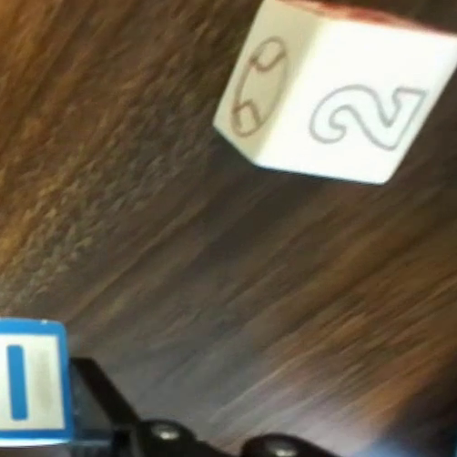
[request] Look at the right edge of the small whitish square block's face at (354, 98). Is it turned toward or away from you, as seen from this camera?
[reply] away
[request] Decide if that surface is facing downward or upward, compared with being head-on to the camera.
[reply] down
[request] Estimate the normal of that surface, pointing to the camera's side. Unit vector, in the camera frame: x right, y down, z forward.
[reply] [0.31, 0.45, -0.84]
